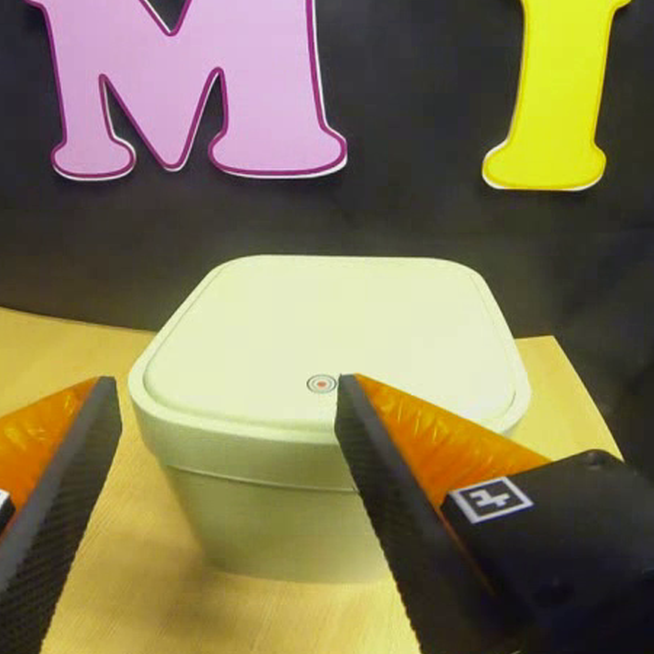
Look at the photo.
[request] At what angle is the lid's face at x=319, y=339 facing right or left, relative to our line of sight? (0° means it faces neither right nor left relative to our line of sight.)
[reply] right by 3°
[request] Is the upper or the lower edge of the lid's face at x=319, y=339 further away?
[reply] upper
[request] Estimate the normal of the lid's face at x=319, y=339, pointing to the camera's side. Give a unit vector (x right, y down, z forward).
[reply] x=0.03, y=-0.81, z=-0.59
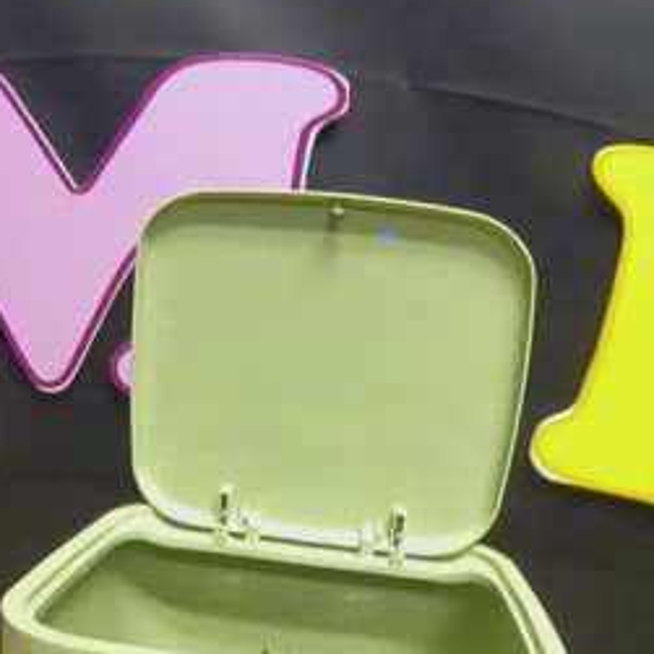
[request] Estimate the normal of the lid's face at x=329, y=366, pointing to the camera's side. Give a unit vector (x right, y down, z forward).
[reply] x=-0.09, y=0.05, z=-0.99
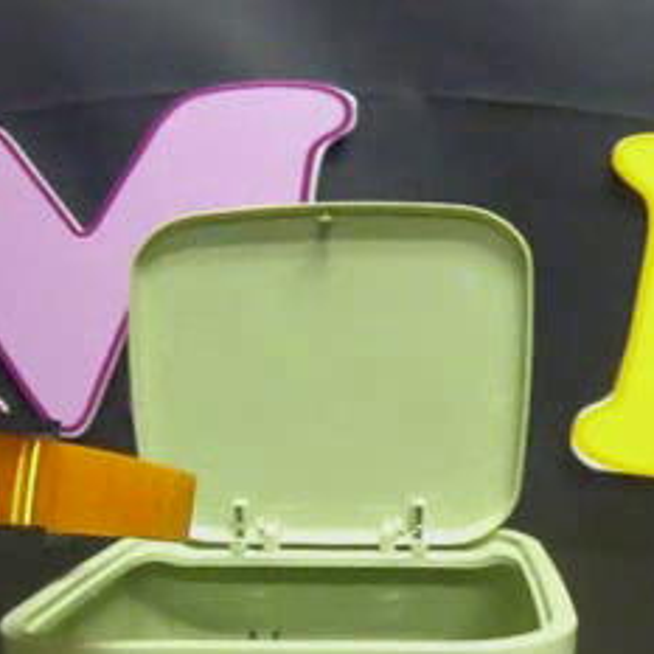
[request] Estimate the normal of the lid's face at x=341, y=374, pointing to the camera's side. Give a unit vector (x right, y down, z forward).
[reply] x=-0.15, y=0.02, z=-0.99
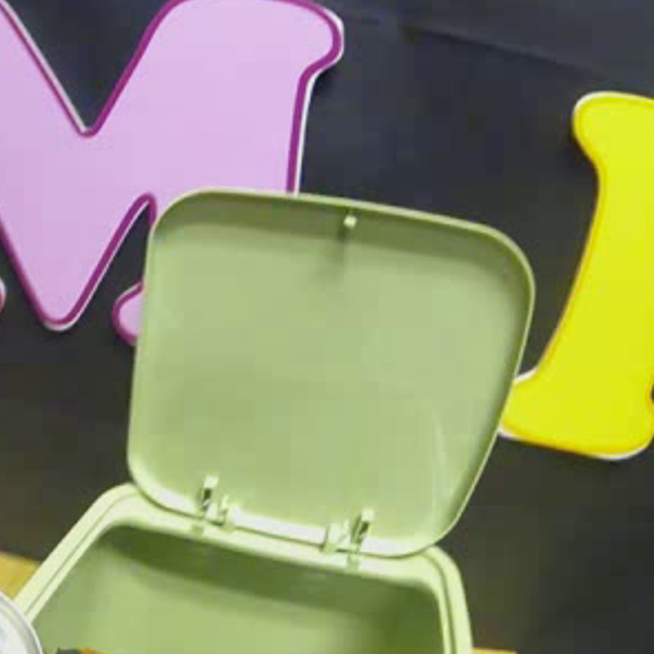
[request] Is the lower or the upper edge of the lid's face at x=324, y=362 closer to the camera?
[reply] upper
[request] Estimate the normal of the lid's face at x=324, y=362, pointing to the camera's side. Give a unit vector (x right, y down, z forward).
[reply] x=-0.07, y=0.29, z=-0.95
